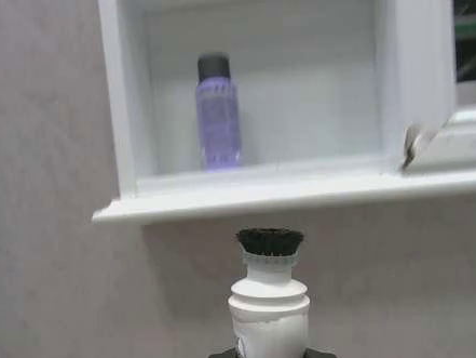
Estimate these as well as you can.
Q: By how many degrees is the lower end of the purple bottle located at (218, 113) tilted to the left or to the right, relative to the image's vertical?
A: 4 degrees to the right
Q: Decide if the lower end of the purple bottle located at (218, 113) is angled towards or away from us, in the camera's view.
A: Towards us
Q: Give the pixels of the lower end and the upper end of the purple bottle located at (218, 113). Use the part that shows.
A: (222, 168) and (214, 53)
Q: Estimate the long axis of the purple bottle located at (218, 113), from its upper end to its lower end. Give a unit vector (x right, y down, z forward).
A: [0.07, 0.99, -0.16]
